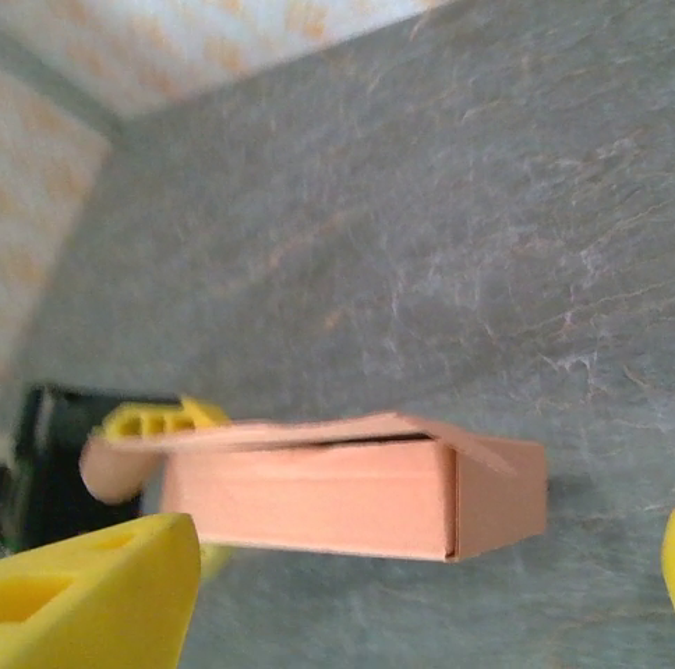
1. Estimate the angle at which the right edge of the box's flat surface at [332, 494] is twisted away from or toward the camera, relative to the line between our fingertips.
30 degrees toward the camera
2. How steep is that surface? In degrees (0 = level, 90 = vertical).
12 degrees
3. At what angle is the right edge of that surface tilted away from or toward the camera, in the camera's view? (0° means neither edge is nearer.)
40 degrees toward the camera
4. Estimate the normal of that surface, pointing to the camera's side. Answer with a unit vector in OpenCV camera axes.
x=-0.63, y=-0.17, z=-0.76
